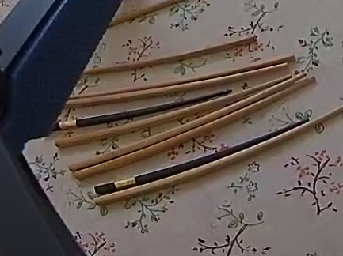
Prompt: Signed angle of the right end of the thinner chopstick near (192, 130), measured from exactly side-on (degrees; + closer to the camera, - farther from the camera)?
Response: 11

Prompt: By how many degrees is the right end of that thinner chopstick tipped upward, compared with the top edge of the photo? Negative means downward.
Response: 22

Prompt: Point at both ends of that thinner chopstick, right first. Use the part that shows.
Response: (310, 75) and (71, 172)

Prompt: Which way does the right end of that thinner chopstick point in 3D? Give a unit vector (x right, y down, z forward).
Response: (0.89, -0.41, -0.21)

